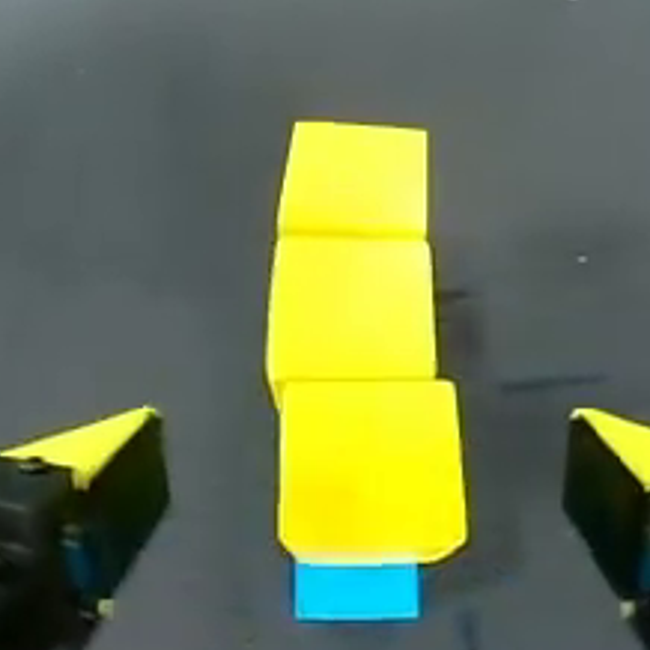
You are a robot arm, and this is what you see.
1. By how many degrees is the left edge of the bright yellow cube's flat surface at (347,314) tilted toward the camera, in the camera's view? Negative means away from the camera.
0
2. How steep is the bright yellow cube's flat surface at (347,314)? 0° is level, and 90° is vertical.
2 degrees
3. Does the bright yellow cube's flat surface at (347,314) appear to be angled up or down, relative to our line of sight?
Up
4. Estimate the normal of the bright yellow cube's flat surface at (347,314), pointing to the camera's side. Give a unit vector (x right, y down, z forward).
(-0.04, -0.41, -0.91)
